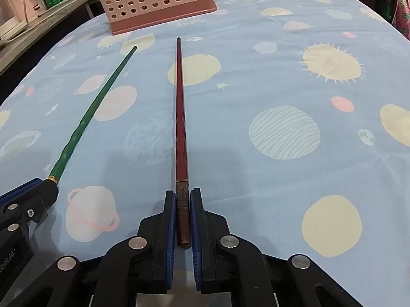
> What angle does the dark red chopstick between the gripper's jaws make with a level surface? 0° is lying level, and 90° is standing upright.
1 deg
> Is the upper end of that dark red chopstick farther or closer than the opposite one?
farther
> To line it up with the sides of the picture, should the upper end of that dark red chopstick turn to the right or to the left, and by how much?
turn it 1 deg right
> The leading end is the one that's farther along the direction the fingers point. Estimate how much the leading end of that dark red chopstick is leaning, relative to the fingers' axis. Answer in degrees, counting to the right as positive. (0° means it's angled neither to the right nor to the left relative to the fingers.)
-2
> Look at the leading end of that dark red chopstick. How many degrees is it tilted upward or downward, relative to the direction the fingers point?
33 deg up
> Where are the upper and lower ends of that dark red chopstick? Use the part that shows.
178,37 and 184,248
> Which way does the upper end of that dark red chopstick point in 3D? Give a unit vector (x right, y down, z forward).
(-0.09, -0.78, 0.62)
